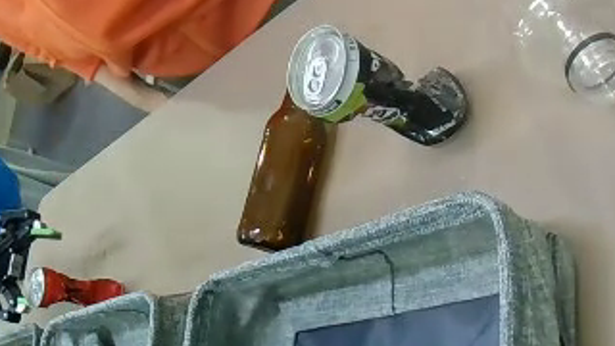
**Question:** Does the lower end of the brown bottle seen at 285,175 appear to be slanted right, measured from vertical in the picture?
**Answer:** No.

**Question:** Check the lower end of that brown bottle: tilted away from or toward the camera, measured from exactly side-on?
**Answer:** Toward.

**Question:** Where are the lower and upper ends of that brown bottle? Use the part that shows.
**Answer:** 266,250 and 304,100

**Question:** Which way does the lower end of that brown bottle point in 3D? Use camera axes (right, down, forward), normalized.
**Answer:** [-0.25, 0.95, -0.18]

